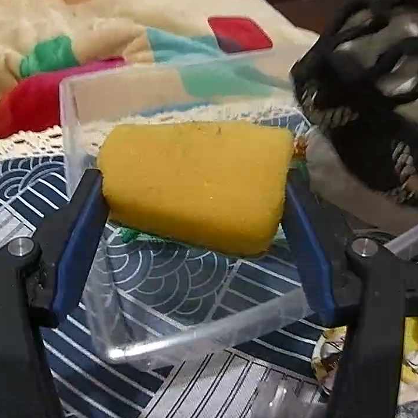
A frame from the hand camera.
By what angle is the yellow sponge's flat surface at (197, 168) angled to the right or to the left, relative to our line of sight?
left by 4°
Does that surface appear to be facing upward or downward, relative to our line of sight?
up
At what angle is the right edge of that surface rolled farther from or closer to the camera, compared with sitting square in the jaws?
closer by 5°
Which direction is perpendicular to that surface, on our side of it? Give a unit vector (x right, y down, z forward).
x=-0.04, y=-0.32, z=-0.95
